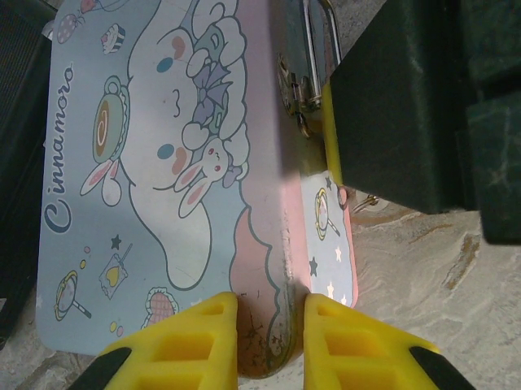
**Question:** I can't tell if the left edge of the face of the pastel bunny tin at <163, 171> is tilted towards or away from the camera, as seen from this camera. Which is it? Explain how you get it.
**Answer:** Normal (right, down, forward): x=-0.49, y=-0.11, z=-0.87
Result: Away from the camera.

